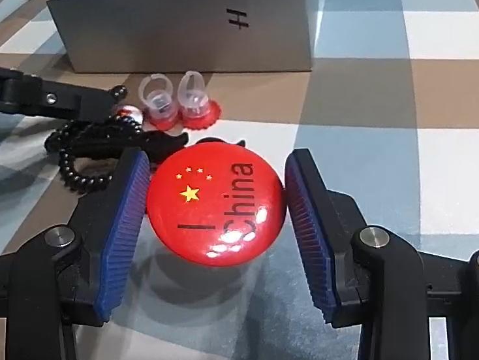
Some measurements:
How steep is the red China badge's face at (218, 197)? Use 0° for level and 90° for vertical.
16 deg
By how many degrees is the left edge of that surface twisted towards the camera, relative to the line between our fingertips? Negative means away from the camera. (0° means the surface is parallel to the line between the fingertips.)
3
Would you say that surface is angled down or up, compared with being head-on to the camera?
up
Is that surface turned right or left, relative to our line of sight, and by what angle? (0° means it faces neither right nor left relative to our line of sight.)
4 deg right
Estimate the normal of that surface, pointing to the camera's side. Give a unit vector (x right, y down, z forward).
x=0.09, y=-0.54, z=-0.84
